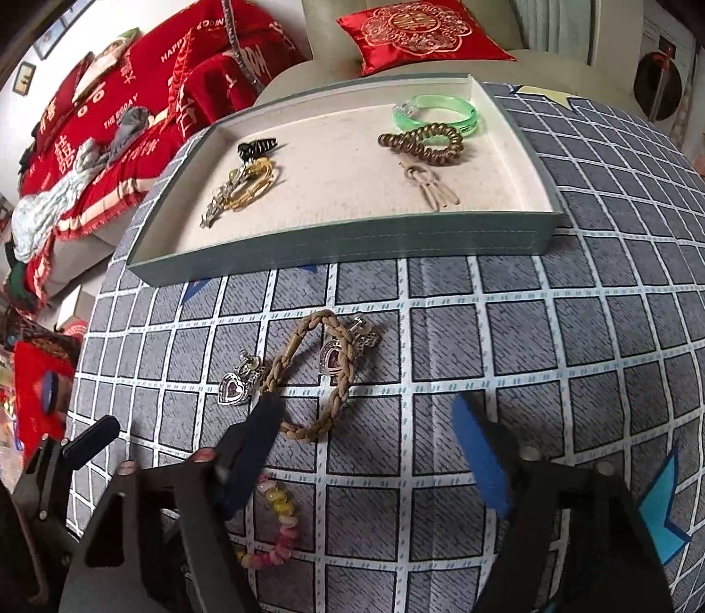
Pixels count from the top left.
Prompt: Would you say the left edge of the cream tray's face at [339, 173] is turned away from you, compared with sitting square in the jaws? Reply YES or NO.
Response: YES

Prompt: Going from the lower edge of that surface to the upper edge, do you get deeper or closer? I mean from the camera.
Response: Deeper.

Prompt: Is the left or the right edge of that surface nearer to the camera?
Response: The right edge.

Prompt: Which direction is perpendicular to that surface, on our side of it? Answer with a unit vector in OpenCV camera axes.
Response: (-0.22, -0.44, -0.87)

